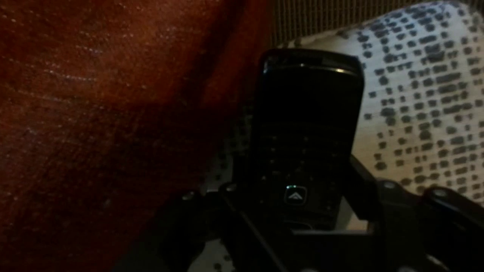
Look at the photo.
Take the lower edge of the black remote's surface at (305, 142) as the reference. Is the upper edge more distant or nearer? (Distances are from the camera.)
nearer
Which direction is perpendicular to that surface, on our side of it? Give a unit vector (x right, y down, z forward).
[-0.04, 0.23, -0.97]
